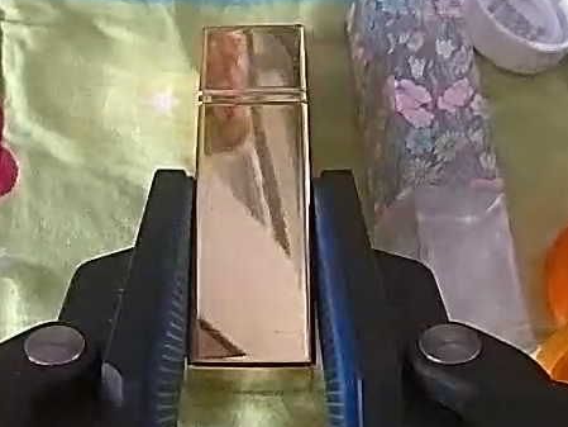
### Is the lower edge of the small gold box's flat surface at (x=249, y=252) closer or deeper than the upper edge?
closer

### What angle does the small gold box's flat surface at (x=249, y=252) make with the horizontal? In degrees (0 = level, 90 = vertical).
15 degrees

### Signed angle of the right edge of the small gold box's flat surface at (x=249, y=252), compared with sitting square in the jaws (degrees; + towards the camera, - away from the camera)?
4

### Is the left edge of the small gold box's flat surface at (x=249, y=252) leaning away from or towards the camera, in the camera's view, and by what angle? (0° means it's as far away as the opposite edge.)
4 degrees away from the camera

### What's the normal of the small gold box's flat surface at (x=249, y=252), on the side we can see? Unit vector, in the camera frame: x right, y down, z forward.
[-0.03, -0.36, -0.93]

